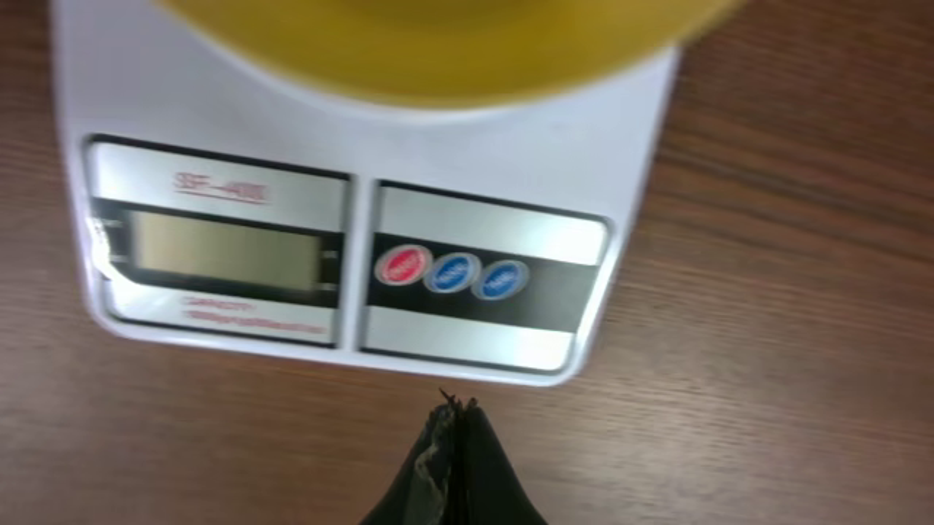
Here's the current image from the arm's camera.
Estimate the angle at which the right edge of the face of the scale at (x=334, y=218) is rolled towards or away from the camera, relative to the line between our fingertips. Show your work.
Normal (right, down, forward): [0.06, 0.39, -0.92]
Line between the fingertips: [1.00, 0.01, 0.00]
Result: 4 degrees away.

